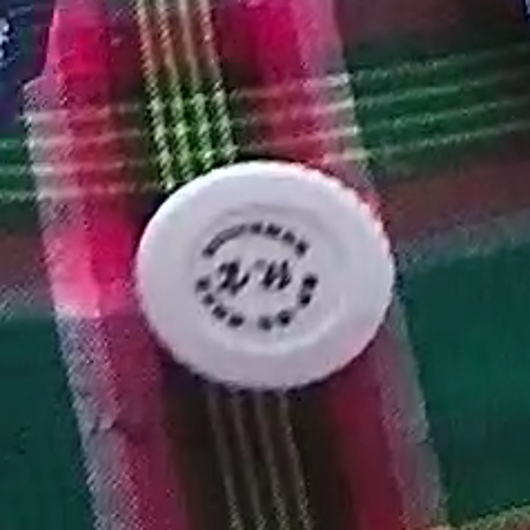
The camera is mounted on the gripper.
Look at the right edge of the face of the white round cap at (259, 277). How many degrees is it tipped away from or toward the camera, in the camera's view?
Away by 4°
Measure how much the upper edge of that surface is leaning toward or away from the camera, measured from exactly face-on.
Toward by 1°
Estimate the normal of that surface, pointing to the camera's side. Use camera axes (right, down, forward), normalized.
x=0.07, y=0.01, z=-1.00
